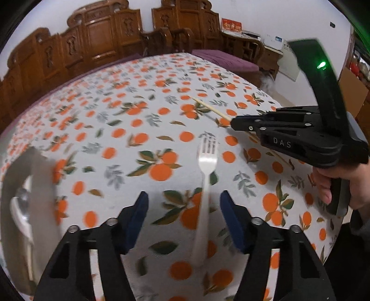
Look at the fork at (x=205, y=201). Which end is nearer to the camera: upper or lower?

Lower.

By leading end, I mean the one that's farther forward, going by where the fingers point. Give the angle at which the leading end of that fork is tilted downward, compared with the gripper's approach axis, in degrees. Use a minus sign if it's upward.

-41

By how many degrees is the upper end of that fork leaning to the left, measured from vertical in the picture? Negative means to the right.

-6

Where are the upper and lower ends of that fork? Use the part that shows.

(x=210, y=135) and (x=196, y=266)

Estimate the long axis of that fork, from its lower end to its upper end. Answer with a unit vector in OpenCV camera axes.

[0.15, -0.79, 0.59]

